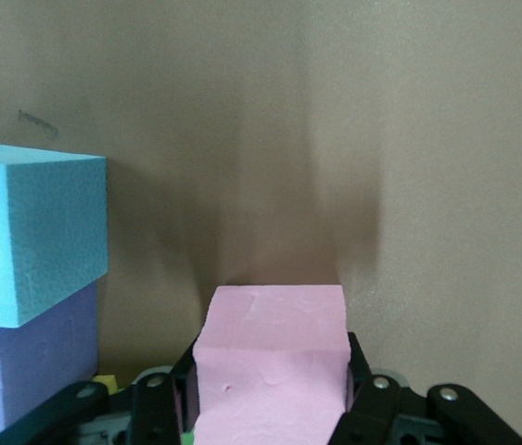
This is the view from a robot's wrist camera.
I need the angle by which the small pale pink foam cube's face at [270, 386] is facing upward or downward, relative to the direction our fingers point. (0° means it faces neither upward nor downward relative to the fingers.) down by 6 deg
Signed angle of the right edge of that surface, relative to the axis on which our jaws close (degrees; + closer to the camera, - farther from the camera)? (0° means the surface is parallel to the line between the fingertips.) 1
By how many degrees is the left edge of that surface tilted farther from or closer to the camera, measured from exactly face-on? farther by 6 deg
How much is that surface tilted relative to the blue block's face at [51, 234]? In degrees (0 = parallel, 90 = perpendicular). 90 deg
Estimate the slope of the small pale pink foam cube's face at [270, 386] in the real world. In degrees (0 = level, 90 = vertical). 2 deg
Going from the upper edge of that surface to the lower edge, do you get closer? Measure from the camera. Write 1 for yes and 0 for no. 0
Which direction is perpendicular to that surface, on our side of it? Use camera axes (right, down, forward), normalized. x=-0.12, y=0.18, z=-0.98
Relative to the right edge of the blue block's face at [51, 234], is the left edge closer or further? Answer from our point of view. closer
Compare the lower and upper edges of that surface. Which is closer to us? upper
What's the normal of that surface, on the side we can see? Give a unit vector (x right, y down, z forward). x=0.99, y=0.12, z=-0.10
